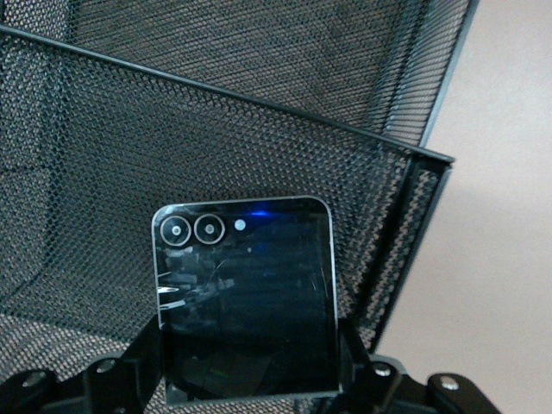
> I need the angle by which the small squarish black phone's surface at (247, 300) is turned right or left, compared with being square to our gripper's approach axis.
3° right
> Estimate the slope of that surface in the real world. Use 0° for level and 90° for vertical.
14°
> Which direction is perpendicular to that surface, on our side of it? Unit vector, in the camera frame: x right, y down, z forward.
x=0.05, y=0.02, z=-1.00
